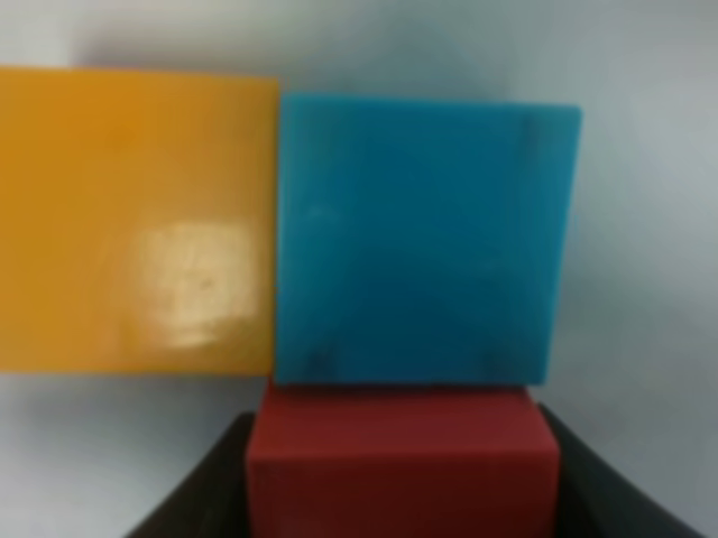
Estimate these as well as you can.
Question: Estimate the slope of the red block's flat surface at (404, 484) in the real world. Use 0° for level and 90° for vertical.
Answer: 5 degrees

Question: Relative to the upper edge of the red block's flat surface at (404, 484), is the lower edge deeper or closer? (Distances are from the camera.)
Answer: deeper

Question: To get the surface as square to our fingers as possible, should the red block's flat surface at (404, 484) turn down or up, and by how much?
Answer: turn it down by 7 degrees

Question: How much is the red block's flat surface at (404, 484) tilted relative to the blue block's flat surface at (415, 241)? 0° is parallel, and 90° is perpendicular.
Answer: 4 degrees

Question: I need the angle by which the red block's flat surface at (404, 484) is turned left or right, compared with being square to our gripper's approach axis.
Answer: right by 1 degree

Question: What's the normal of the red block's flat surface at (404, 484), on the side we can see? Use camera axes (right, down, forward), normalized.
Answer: [0.04, 0.27, -0.96]

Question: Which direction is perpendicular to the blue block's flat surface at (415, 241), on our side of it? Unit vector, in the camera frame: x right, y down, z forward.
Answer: [0.06, 0.20, -0.98]

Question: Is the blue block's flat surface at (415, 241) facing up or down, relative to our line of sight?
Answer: down

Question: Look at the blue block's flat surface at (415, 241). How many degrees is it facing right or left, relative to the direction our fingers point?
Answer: right by 2 degrees

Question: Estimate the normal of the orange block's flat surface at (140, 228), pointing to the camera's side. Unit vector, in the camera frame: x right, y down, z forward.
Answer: [0.07, 0.15, -0.99]

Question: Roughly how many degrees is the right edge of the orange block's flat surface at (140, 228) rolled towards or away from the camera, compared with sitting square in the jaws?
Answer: away by 3 degrees

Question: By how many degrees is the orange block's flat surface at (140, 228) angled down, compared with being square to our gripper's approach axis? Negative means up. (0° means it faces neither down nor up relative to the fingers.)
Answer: -14

